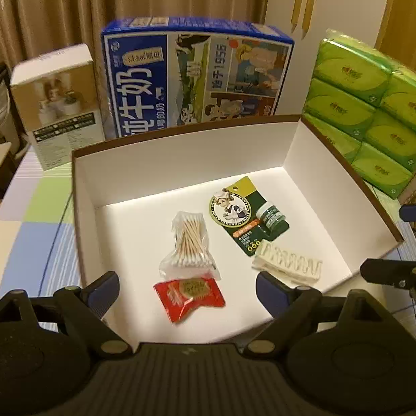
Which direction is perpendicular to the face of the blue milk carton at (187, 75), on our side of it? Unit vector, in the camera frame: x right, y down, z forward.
x=0.09, y=0.81, z=-0.58

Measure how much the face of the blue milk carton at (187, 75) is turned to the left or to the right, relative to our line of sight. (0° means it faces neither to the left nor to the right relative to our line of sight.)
3 deg to the right.

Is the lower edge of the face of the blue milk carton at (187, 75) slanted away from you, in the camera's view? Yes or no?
Yes.

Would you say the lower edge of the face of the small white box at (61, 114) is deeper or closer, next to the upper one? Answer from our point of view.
Deeper.

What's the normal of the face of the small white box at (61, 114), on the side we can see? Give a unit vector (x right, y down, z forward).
x=0.45, y=0.74, z=-0.50

